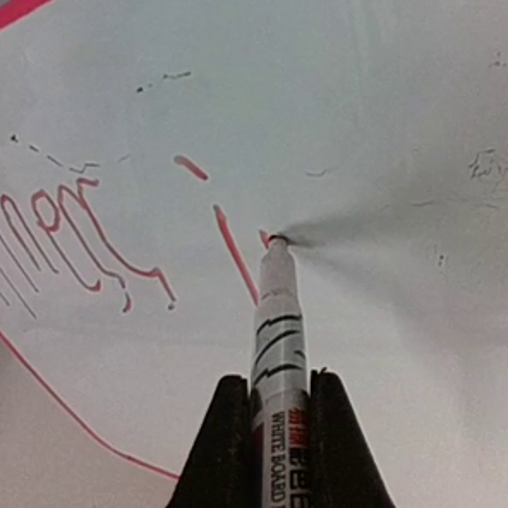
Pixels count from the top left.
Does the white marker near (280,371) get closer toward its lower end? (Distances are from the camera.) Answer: yes
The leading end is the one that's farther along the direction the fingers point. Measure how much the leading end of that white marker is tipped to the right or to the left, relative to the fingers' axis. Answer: 0°
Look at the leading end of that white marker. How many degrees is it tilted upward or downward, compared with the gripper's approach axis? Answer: 14° downward
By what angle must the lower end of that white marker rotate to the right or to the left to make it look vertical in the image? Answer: 0°
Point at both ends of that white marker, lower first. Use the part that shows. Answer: (281,507) and (279,235)
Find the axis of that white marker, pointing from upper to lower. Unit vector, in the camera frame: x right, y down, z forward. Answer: x=-0.04, y=0.46, z=-0.89
